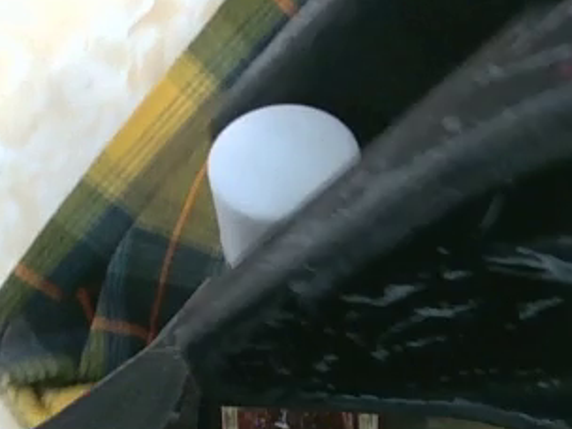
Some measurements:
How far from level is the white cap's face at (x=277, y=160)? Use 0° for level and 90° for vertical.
22°
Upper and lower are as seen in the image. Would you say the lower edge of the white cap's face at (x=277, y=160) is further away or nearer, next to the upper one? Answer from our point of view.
nearer
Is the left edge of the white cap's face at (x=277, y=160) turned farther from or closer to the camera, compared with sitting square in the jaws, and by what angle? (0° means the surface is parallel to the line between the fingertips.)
3° closer to the camera
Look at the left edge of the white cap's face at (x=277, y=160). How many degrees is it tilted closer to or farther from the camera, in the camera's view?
2° closer to the camera
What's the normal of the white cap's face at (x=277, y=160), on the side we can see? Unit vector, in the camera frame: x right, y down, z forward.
x=0.04, y=-0.48, z=-0.87
